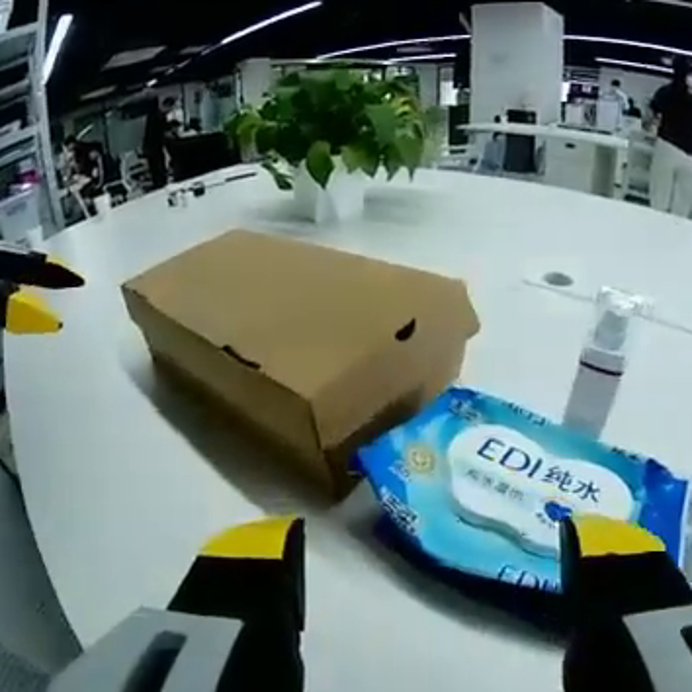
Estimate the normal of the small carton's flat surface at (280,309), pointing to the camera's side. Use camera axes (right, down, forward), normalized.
x=-0.13, y=-0.81, z=-0.57
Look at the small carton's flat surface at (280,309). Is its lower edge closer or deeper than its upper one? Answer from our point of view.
closer
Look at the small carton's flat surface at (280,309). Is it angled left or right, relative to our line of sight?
left
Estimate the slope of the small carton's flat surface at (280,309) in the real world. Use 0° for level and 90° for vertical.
1 deg
